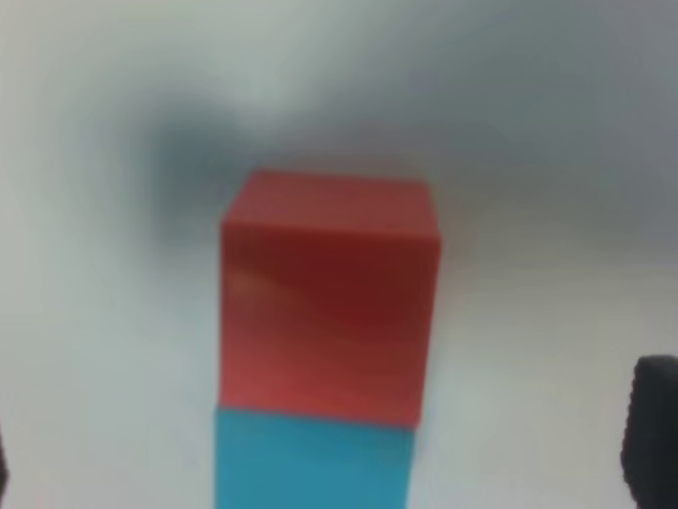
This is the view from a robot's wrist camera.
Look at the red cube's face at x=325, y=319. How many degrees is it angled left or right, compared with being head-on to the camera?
left by 3°
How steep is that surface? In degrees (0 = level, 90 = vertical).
2°
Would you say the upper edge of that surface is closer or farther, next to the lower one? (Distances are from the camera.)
closer
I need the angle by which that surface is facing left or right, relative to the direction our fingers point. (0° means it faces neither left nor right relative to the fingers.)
left by 6°
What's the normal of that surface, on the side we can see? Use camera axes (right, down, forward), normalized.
[-0.02, 0.34, -0.94]
